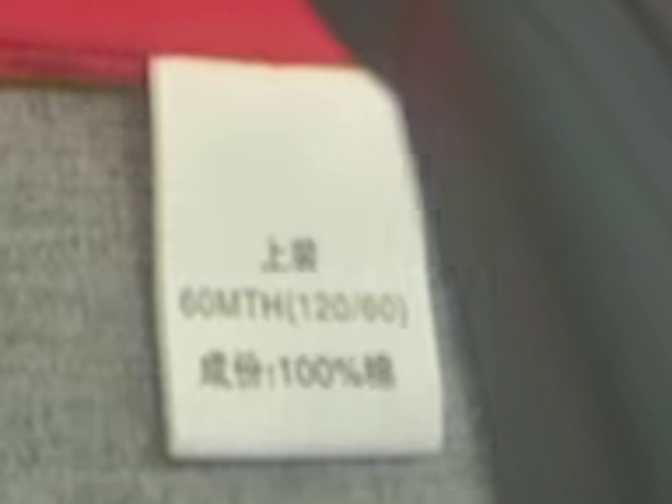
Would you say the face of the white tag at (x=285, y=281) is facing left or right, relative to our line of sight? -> right
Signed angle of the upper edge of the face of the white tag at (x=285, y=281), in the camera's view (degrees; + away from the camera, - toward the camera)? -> 7
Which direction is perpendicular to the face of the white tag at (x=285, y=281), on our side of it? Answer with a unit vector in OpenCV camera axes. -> (0.48, -0.13, -0.87)
